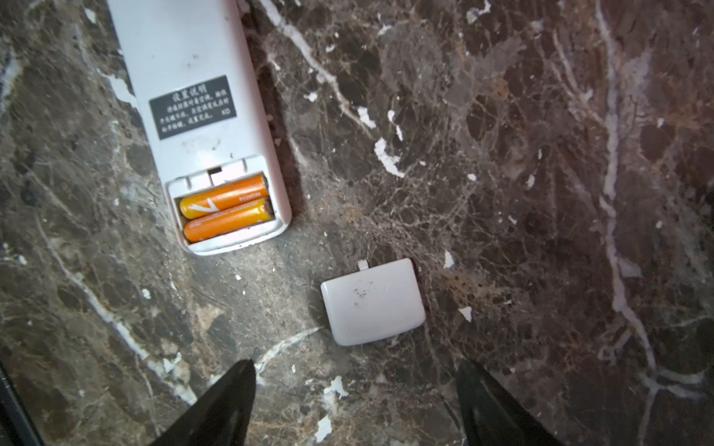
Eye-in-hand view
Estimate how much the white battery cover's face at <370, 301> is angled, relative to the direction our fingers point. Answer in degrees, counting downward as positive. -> -27
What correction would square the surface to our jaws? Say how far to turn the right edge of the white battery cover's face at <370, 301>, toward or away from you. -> turn it 7° away from me
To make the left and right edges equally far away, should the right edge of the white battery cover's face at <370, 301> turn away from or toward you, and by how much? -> turn it 3° away from me
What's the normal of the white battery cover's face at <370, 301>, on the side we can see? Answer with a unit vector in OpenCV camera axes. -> (-0.09, -0.04, -0.99)
